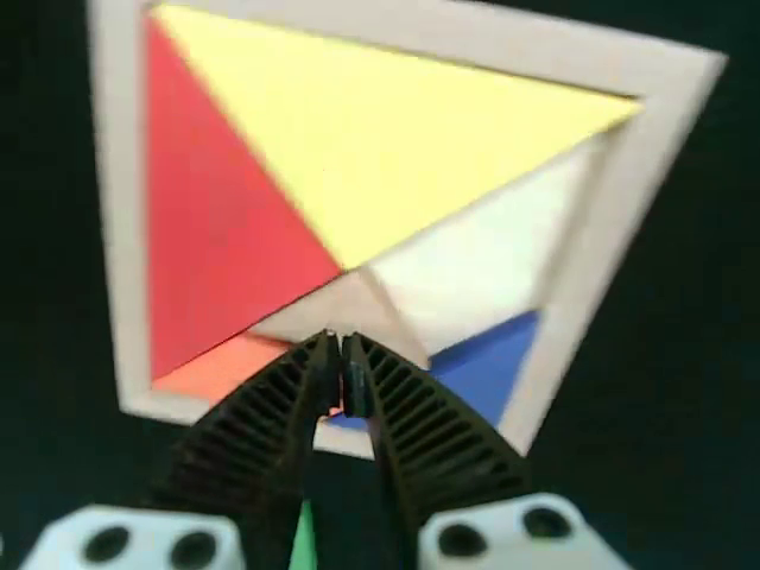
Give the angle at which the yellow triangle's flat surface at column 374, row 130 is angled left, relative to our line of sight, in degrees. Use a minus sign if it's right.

9

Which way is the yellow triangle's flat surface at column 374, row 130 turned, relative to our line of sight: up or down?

down

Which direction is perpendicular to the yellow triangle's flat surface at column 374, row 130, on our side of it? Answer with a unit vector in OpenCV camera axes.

x=-0.14, y=0.50, z=-0.86

